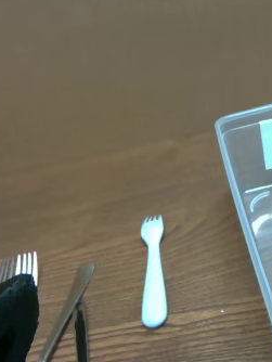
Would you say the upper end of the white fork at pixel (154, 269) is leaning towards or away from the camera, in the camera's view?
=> Away
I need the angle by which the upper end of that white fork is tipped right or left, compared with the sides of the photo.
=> Left by 2°
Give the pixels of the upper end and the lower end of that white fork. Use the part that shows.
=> (152, 215) and (155, 327)
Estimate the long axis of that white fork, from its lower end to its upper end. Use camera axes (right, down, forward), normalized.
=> [0.02, -0.49, 0.87]
